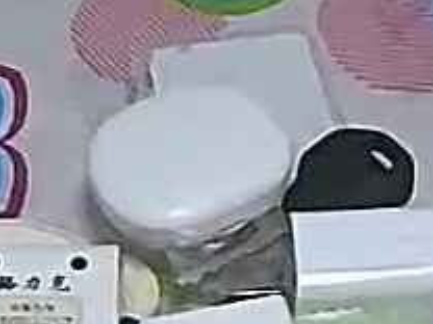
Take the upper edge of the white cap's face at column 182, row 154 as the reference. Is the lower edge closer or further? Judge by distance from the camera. Closer.
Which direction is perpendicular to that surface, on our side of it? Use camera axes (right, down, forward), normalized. (0.01, -0.59, -0.80)
